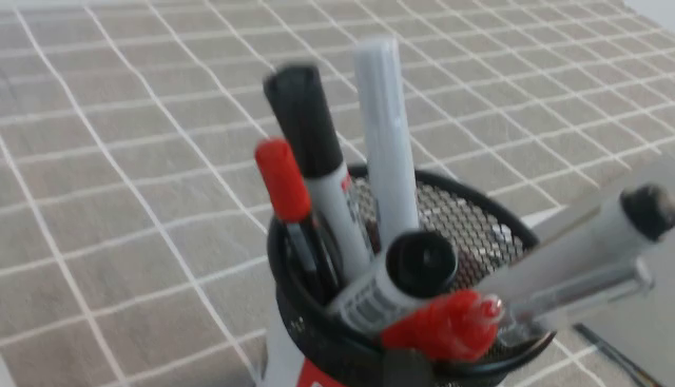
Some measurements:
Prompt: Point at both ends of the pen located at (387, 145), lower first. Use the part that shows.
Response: (402, 246) and (372, 38)

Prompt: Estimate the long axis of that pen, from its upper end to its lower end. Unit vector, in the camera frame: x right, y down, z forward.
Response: (0.18, 0.91, 0.38)

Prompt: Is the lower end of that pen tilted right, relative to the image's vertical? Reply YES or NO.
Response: YES

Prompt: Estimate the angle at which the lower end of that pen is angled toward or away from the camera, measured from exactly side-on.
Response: 20 deg away.

